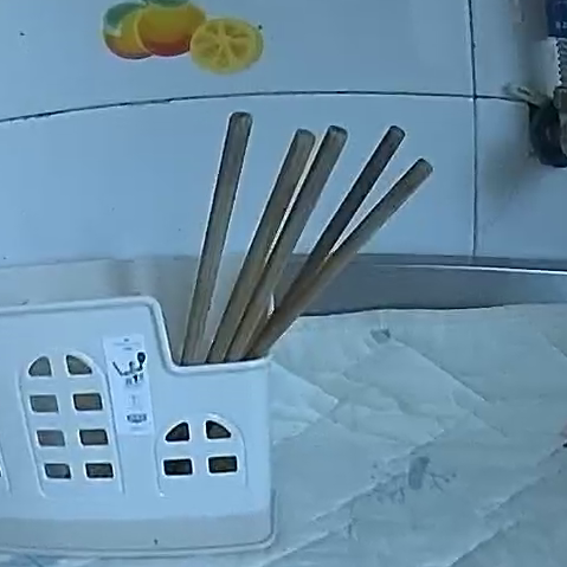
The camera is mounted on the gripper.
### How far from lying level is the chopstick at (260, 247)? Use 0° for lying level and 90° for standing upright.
56°

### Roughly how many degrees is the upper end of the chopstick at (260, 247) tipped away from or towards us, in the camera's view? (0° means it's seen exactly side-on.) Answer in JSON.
{"direction": "towards", "degrees": 43}

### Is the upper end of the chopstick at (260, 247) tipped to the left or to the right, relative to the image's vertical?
right

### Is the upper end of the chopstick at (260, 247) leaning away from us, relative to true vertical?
no

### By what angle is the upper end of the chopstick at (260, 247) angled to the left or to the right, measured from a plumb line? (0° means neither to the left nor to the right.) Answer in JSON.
{"direction": "right", "degrees": 21}

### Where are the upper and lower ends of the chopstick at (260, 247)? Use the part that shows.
(307, 131) and (213, 364)

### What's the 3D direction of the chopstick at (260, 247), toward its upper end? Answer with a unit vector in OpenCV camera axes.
x=0.31, y=-0.66, z=-0.68

